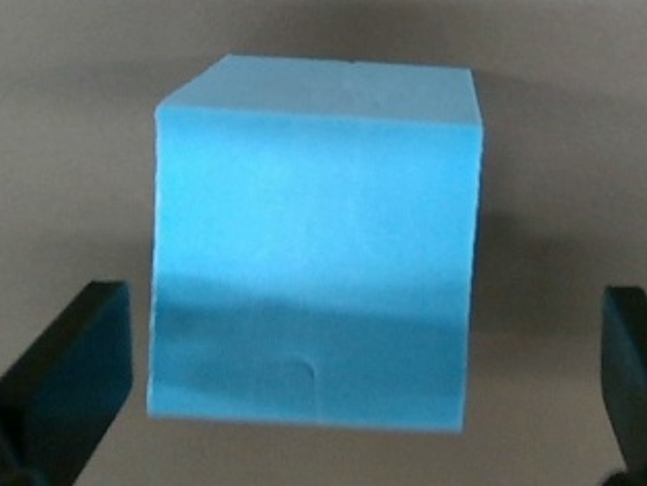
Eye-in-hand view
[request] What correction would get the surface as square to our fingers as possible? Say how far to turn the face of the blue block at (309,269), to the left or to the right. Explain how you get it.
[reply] Normal (right, down, forward): [-0.11, 0.34, -0.93]
Fingers: [0.11, -0.37, 0.92]
Result: turn it 1° to the left
